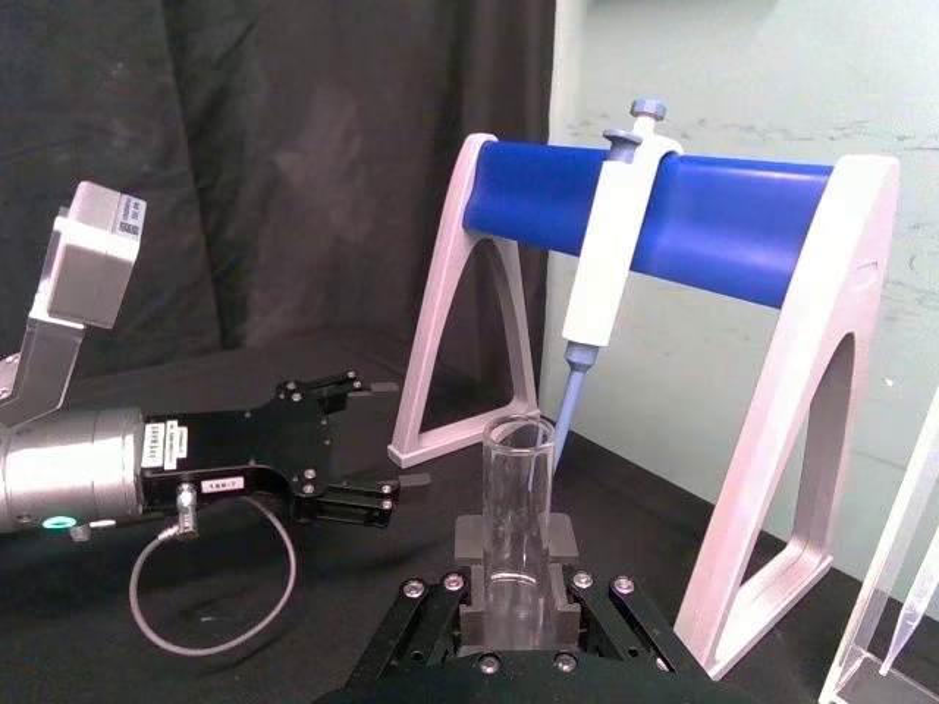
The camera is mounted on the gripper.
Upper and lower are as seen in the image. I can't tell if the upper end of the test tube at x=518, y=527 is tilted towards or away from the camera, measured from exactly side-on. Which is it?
towards the camera

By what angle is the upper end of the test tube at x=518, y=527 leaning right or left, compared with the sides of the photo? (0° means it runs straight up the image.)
right by 1 deg

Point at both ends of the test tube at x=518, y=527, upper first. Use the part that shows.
x=519, y=415 and x=516, y=650

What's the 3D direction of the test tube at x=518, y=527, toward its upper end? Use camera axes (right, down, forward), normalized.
x=-0.01, y=-0.98, z=-0.20

